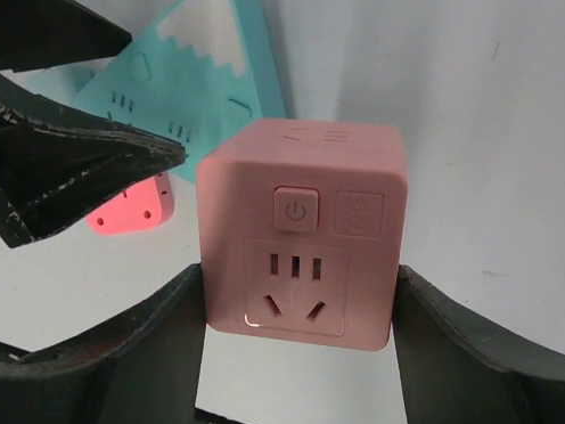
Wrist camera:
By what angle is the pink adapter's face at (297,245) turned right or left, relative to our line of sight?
7° left.

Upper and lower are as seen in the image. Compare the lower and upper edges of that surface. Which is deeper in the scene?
Lower.

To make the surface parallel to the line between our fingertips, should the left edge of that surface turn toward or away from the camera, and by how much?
Turn it 5° toward the camera.

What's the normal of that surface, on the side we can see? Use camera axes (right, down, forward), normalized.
(-0.14, 0.32, -0.94)

